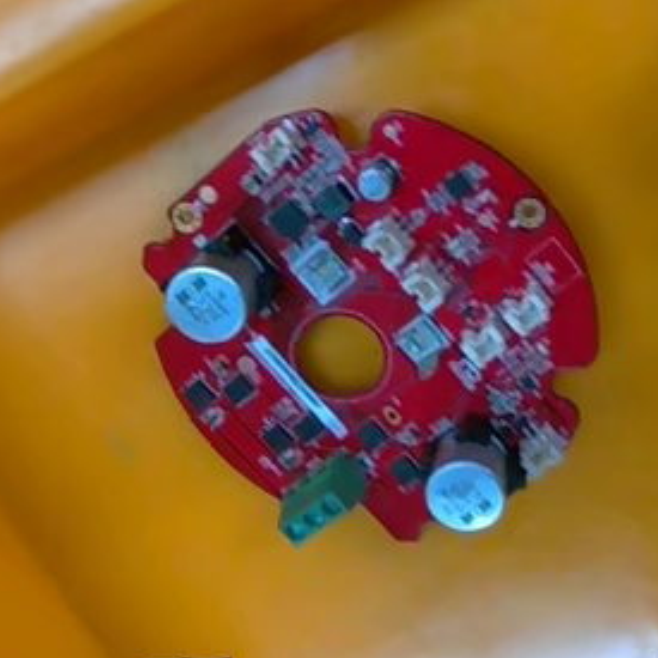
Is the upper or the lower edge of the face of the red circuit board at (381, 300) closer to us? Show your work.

Normal (right, down, forward): [-0.21, 0.38, -0.90]
Result: The upper edge.

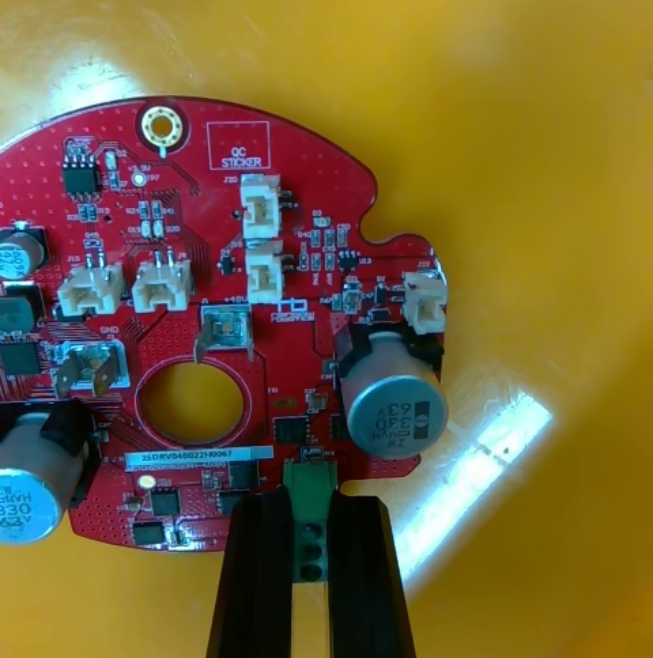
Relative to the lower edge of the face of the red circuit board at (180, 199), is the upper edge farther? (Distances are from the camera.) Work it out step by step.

Normal (right, down, forward): [0.12, 0.42, -0.90]
Result: No.

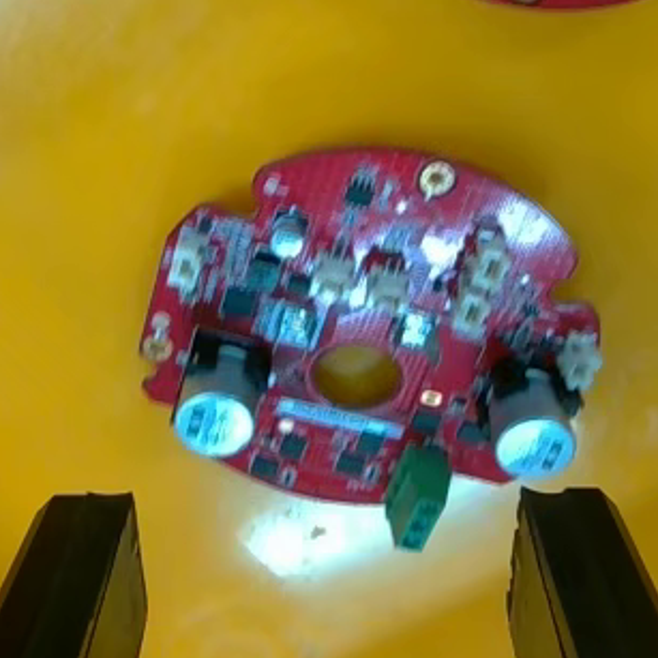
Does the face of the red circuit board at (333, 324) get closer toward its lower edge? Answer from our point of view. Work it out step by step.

Normal (right, down, forward): [-0.02, 0.61, -0.79]
Result: No.

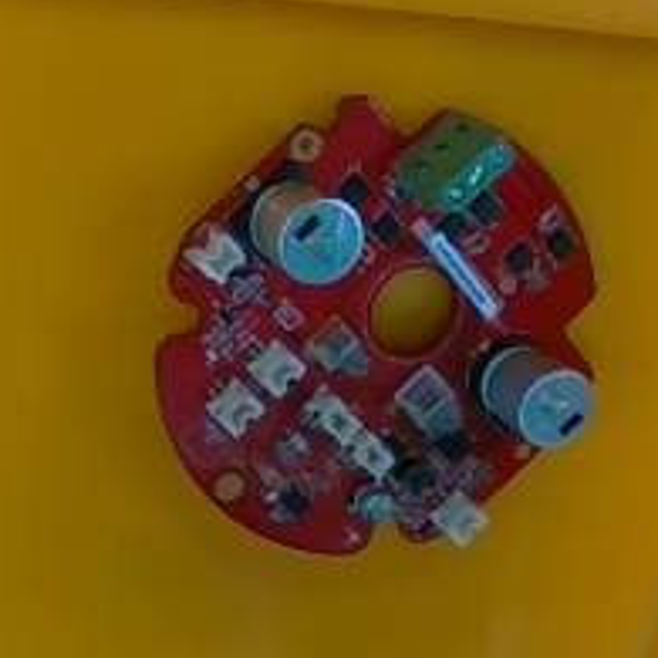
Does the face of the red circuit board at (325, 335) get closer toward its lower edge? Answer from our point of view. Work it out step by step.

Normal (right, down, forward): [0.43, 0.31, -0.85]
Result: No.

